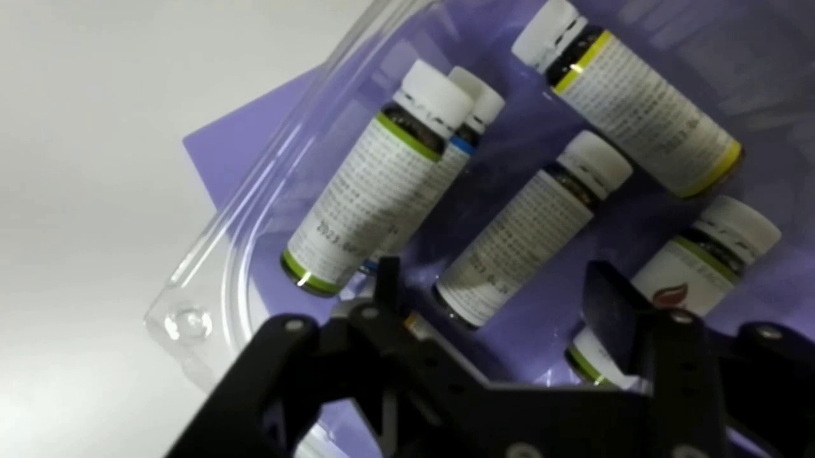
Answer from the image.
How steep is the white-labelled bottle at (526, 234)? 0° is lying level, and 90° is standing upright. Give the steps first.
Ends: lower (450, 317); upper (609, 144)
Axis, upper to lower (right, down, forward): [-0.61, 0.74, 0.27]
Up: [-0.16, 0.18, -0.97]
Result: 2°.

